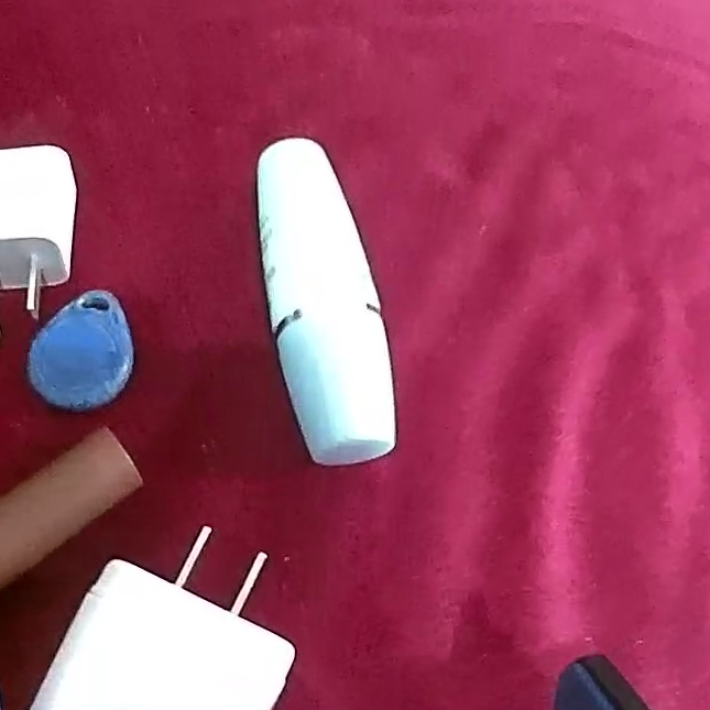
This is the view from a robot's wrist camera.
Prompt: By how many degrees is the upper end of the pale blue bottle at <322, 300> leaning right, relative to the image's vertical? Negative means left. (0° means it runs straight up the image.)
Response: -12

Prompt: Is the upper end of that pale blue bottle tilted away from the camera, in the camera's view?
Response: yes

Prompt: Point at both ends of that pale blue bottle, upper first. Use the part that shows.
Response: <285, 138> and <355, 464>

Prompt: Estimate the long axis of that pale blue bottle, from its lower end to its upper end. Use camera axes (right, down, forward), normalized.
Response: (-0.19, -0.90, 0.39)

